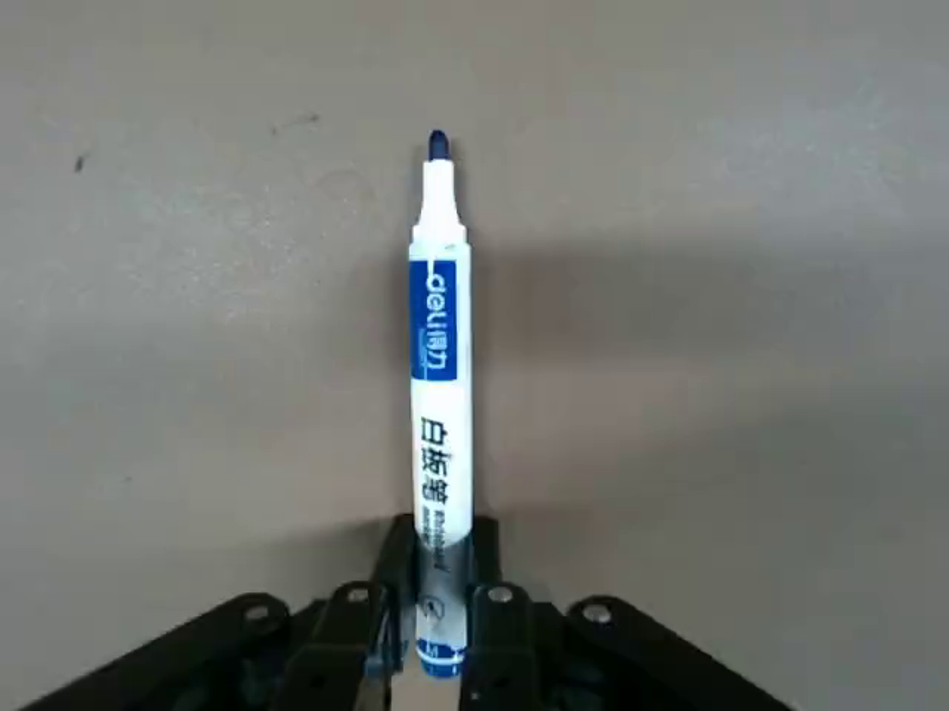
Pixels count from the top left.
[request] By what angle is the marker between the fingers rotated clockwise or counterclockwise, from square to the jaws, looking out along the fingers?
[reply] 0°
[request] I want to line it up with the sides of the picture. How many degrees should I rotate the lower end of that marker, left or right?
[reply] Turn it 1° left
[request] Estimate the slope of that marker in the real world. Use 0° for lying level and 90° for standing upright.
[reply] 1°
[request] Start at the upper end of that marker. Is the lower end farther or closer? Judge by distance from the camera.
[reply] Farther
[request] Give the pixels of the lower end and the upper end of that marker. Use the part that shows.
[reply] [446, 677] and [436, 131]
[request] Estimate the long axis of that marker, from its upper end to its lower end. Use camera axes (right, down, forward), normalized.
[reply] [0.01, 0.99, 0.11]
